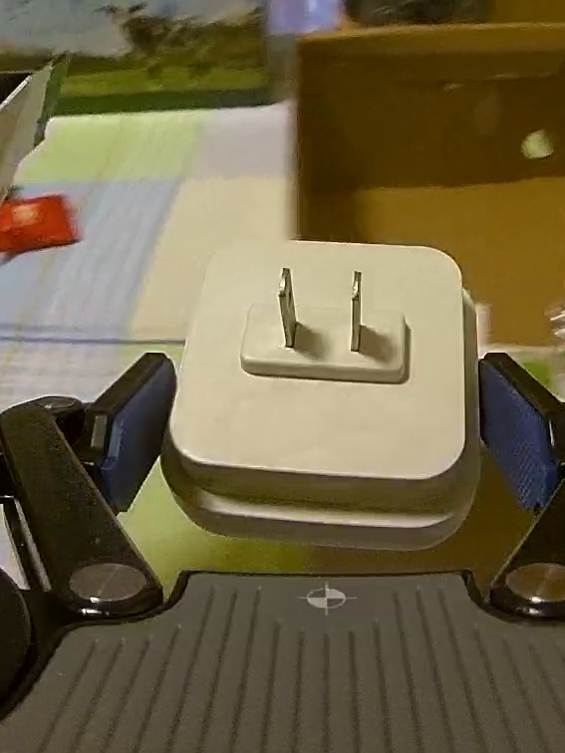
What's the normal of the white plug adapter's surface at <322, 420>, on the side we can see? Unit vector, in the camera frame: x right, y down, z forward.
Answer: [-0.11, -0.55, -0.83]
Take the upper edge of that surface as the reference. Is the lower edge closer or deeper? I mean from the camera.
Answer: closer
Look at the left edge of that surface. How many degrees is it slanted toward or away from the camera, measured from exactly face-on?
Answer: 5 deg away
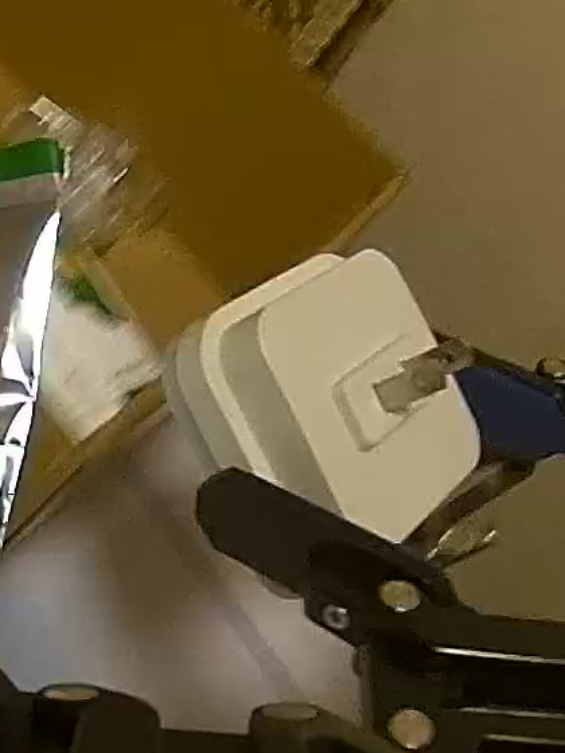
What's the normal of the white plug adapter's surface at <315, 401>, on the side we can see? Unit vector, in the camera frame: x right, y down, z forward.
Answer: [0.62, -0.31, -0.72]
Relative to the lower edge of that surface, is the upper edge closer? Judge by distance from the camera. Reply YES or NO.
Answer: NO
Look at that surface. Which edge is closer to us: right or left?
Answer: left
